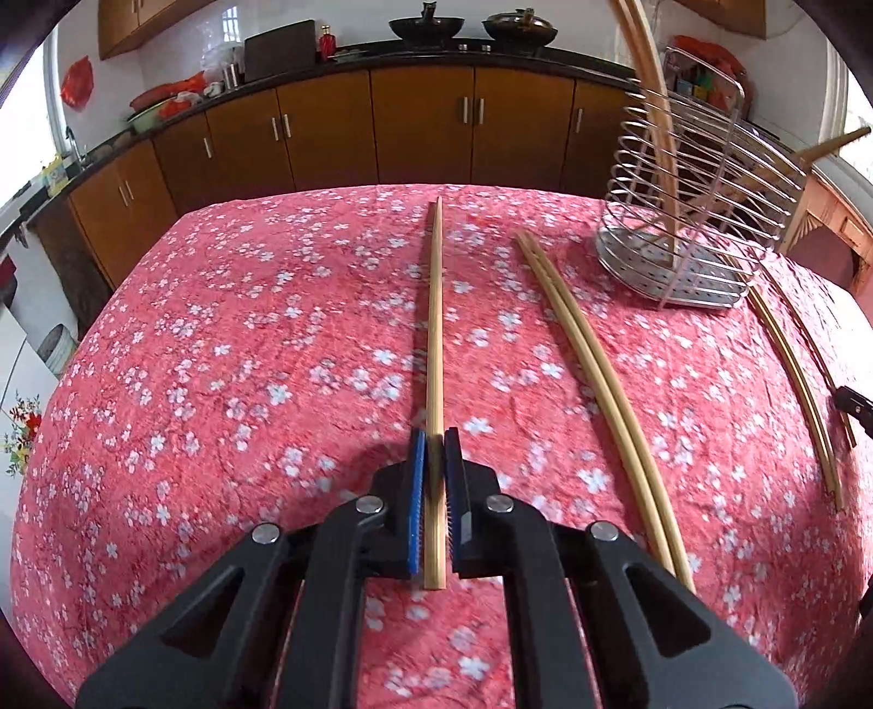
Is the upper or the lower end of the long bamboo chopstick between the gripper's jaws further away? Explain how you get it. Ends: upper <436, 197>; lower <435, 589>
Axis, lower to upper (right, down, forward): x=0.00, y=-0.78, z=0.63
Result: upper
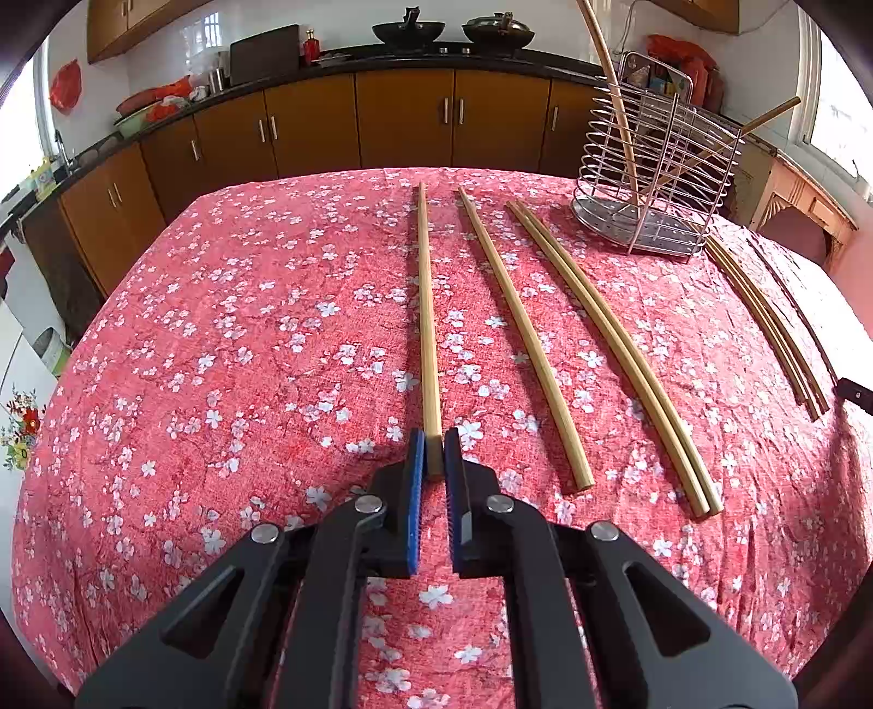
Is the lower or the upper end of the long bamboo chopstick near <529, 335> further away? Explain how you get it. Ends: upper <457, 187>; lower <585, 488>
Axis, lower to upper (right, down, forward): x=-0.14, y=-0.77, z=0.63
Result: upper
